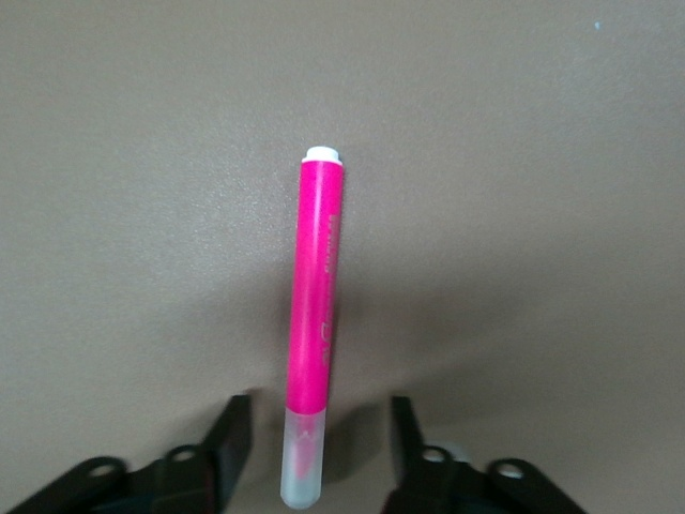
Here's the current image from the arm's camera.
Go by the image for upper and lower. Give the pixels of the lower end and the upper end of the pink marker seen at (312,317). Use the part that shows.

(298,508) and (324,147)

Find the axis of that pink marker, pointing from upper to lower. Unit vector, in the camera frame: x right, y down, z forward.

[-0.08, 1.00, 0.06]

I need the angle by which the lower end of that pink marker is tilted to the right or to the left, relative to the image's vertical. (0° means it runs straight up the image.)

left by 4 degrees

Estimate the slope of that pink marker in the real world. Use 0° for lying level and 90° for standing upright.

3 degrees

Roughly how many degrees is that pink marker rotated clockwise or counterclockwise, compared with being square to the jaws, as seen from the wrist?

CW by 6 degrees

